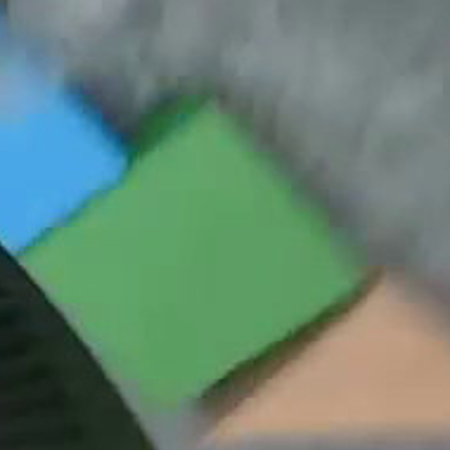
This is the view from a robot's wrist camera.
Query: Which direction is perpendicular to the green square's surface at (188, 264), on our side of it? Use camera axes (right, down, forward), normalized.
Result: x=0.30, y=0.48, z=-0.83
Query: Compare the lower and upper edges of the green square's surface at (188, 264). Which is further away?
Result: The lower edge
